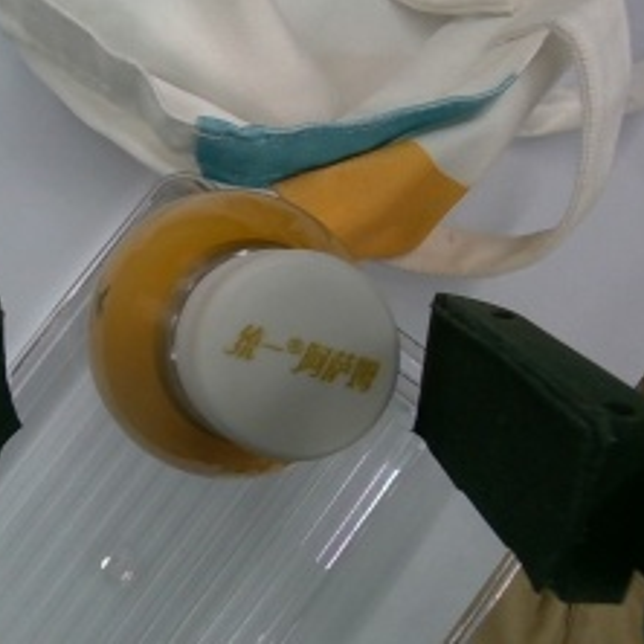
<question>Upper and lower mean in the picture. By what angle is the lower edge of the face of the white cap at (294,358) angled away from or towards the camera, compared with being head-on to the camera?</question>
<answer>7° away</answer>
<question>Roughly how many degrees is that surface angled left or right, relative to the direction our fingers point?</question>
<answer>7° right</answer>
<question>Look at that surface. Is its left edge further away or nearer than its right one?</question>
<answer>nearer</answer>
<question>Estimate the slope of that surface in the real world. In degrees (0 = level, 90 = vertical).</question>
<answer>2°</answer>
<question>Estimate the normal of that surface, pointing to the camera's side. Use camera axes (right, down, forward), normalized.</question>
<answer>[0.37, 0.06, -0.93]</answer>
